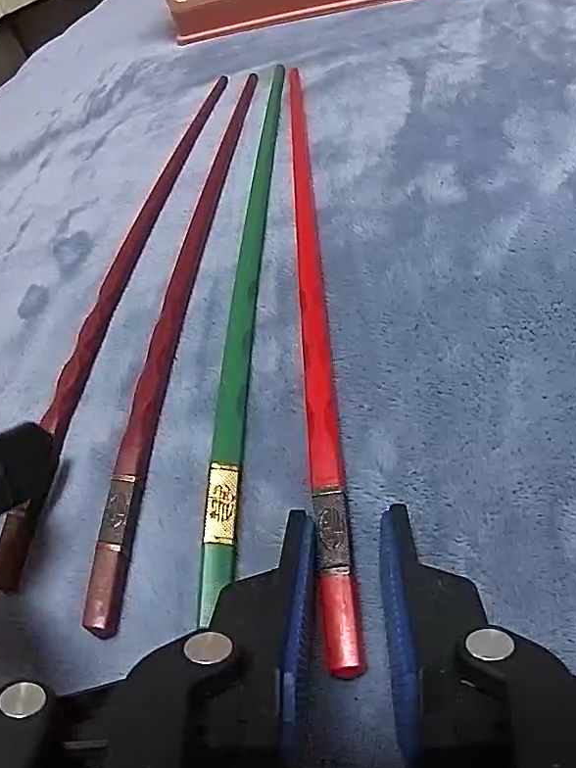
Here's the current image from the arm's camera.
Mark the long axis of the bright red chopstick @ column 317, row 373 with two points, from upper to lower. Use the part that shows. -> column 295, row 68 and column 346, row 678
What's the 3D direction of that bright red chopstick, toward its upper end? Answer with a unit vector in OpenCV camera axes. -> [-0.04, -0.81, 0.59]
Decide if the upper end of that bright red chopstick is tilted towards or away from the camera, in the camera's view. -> Away.
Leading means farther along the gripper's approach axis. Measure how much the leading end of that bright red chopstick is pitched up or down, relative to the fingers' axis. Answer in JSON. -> {"direction": "up", "degrees": 39}
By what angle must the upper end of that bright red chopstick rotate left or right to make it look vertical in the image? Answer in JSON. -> {"turn": "right", "degrees": 5}
